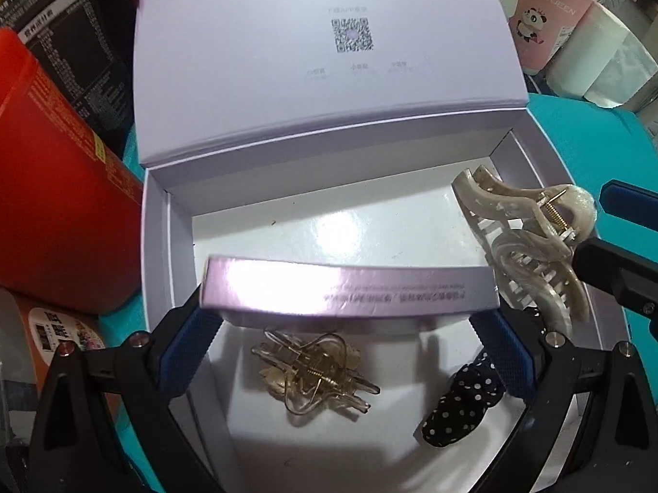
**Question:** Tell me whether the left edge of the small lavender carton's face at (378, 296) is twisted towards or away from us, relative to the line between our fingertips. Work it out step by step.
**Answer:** Normal (right, down, forward): [0.14, -0.33, -0.93]
Line between the fingertips: [1.00, 0.01, -0.04]
Result: Towards

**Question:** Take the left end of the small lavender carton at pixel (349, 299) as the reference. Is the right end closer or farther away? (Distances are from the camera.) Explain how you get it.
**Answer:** Ends: right (498, 294); left (201, 285)
Axis, left to right (right, down, forward): [0.99, 0.07, 0.11]
Result: Farther away

